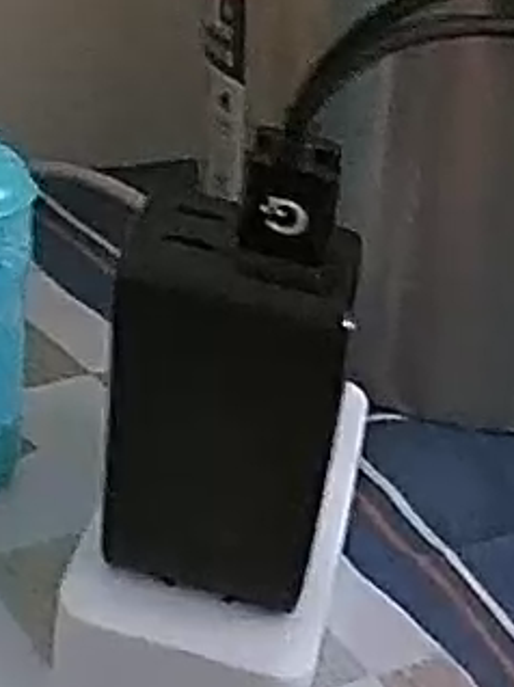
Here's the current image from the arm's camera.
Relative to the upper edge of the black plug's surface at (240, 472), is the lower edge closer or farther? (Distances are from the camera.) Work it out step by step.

Normal (right, down, forward): x=-0.11, y=0.47, z=-0.88
Result: farther

